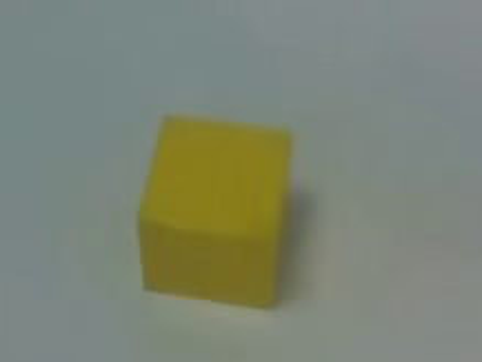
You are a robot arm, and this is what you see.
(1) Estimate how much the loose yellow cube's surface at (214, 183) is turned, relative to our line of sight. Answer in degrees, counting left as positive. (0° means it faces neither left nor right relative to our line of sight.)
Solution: 0
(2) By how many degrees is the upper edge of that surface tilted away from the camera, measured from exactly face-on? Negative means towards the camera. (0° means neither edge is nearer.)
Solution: 34
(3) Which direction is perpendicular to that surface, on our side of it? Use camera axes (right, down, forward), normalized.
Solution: x=0.02, y=-0.56, z=-0.83
